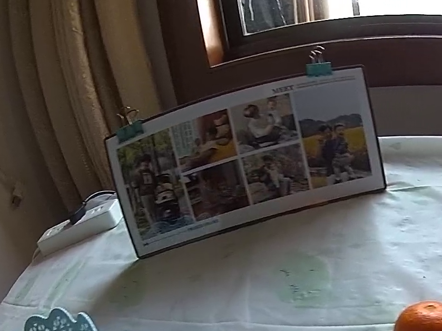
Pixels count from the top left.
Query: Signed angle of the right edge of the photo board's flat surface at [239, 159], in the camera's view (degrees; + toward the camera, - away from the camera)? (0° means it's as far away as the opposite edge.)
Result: 5
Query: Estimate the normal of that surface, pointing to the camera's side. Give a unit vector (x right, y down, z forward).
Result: (-0.15, 0.03, -0.99)
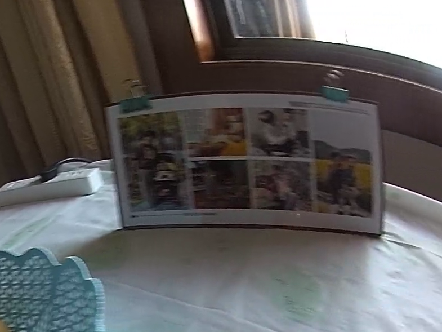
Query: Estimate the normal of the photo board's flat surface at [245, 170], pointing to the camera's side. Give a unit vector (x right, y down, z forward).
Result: (-0.05, 0.00, -1.00)
